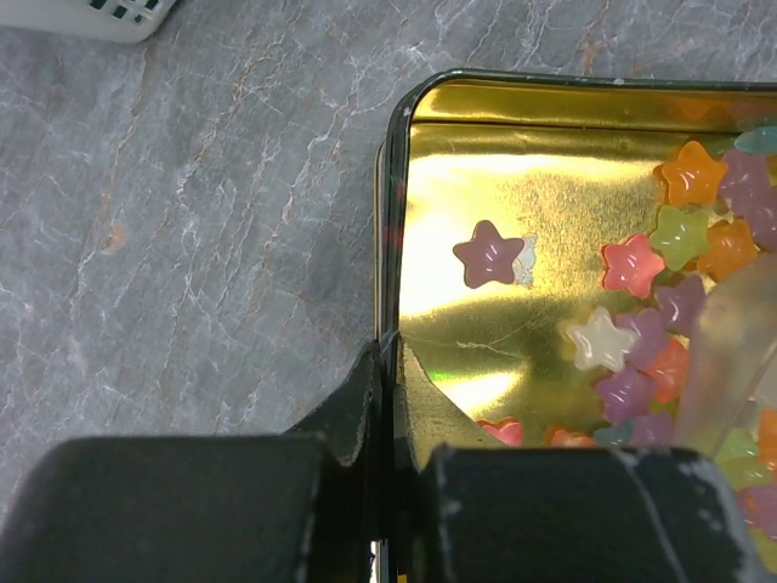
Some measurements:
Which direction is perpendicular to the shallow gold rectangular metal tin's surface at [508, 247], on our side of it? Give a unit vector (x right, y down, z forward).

x=-0.01, y=0.06, z=-1.00

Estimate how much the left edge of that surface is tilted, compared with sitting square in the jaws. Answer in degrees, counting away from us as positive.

-1

